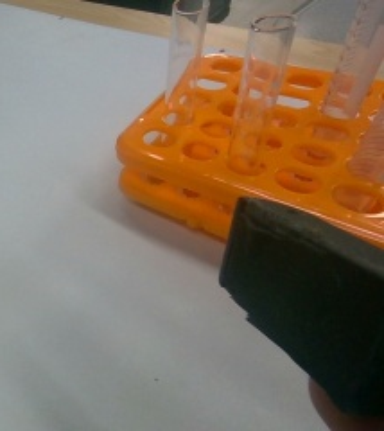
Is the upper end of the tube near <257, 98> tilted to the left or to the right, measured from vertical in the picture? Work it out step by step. Ends: upper <279, 14>; lower <238, 172>
Result: To the right
